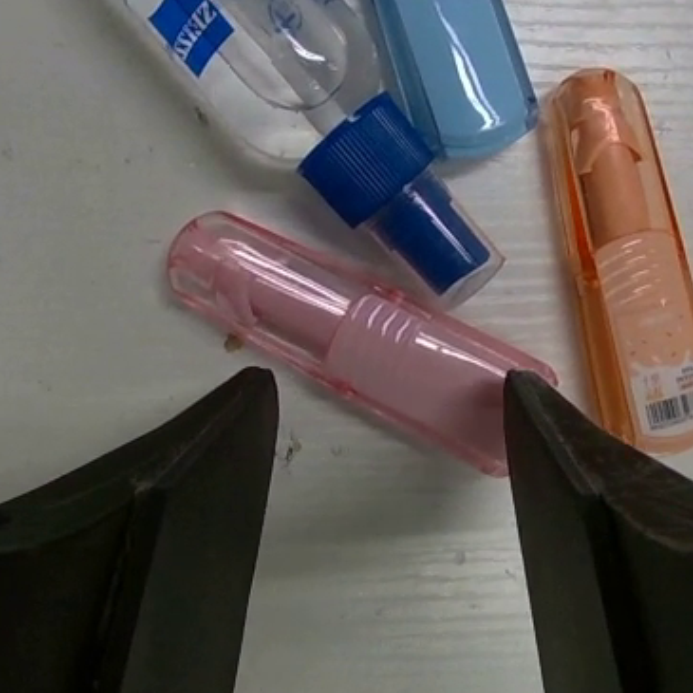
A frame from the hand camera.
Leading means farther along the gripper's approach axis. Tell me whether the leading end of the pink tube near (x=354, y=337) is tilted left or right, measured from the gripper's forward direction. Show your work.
Ends: left (x=174, y=243); right (x=529, y=429)
Axis, right to left (right, down, forward): x=-0.88, y=-0.46, z=-0.07
Fingers: x=0.05, y=-0.81, z=0.58
Result: Left
